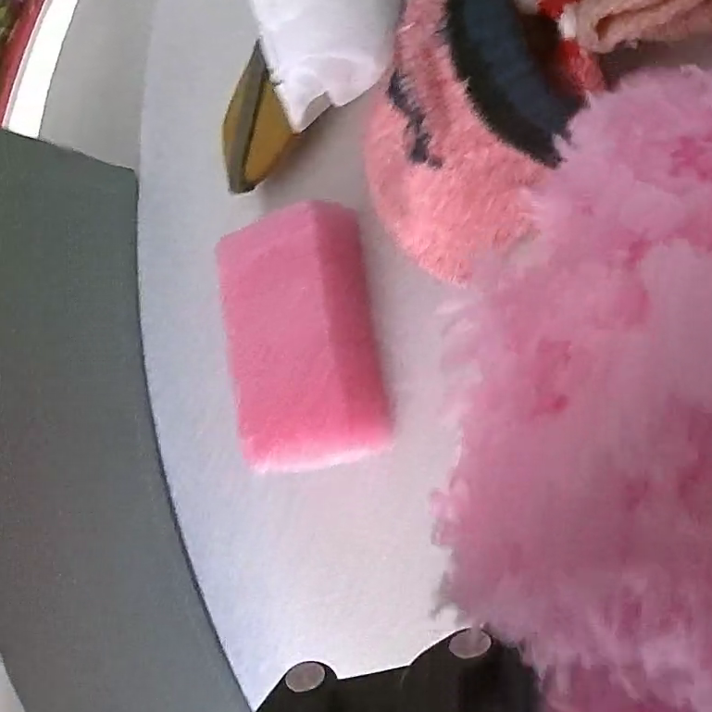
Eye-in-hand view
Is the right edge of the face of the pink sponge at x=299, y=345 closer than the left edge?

Yes

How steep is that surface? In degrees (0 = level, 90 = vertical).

2°

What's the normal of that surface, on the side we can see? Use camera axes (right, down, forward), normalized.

x=-0.54, y=0.00, z=-0.84

